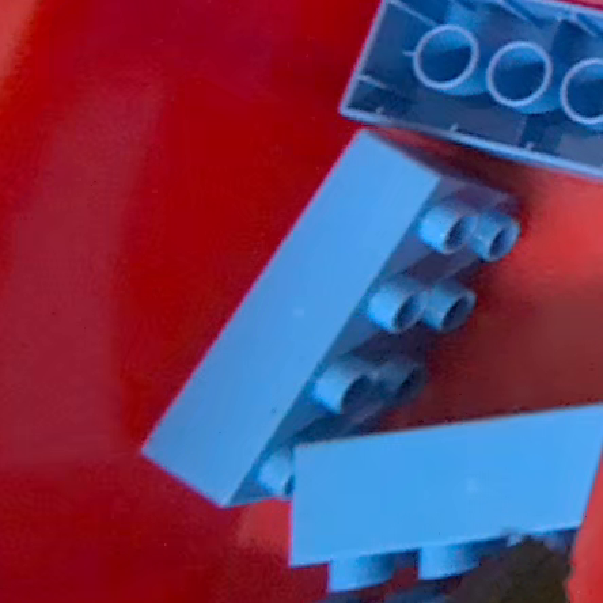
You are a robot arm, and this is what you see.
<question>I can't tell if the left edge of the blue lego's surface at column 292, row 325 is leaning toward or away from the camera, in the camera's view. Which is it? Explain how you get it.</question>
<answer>Normal (right, down, forward): (-0.59, -0.07, -0.81)
Result: away from the camera</answer>
